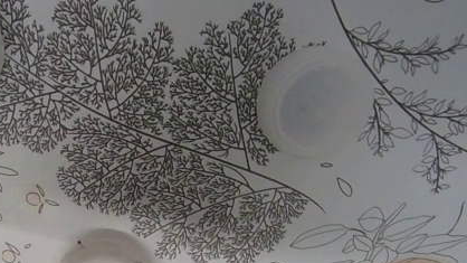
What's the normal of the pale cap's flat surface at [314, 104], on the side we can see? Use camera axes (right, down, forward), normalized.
(0.17, 0.24, -0.96)

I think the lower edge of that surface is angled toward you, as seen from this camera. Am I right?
No

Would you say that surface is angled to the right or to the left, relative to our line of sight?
Right

